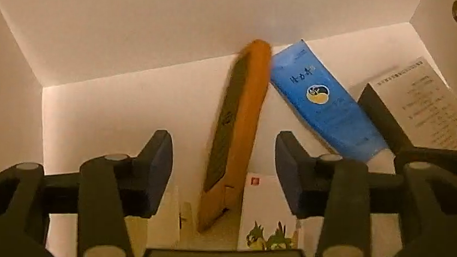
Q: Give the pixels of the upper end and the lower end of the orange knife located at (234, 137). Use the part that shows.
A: (259, 39) and (209, 234)
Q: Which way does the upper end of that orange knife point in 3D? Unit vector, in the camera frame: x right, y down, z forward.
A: [0.23, -0.89, 0.39]
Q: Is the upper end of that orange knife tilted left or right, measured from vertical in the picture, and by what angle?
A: 14° right
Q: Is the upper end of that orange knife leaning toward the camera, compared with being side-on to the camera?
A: no
